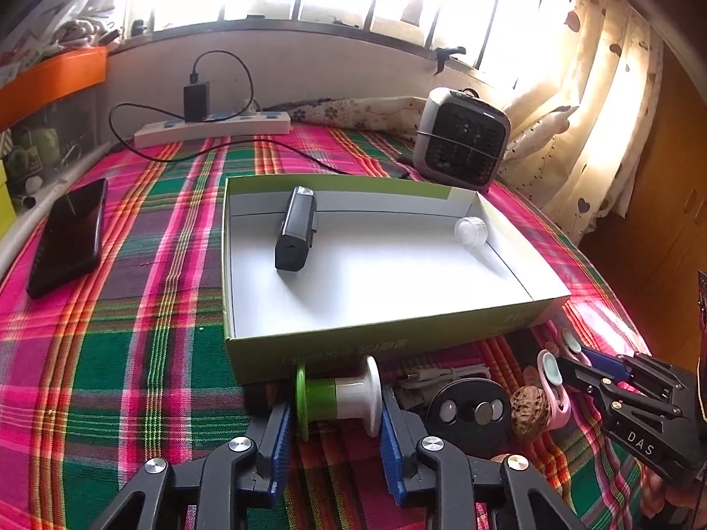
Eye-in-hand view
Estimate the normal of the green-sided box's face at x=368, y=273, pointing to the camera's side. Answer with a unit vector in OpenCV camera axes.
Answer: [0.21, -0.74, -0.64]
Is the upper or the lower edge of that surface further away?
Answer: The upper edge.
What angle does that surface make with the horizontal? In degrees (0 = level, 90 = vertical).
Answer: 1 deg.
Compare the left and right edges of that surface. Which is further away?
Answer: The right edge.
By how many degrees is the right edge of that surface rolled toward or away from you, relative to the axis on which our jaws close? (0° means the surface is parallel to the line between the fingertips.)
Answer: Away from me by 9 deg.
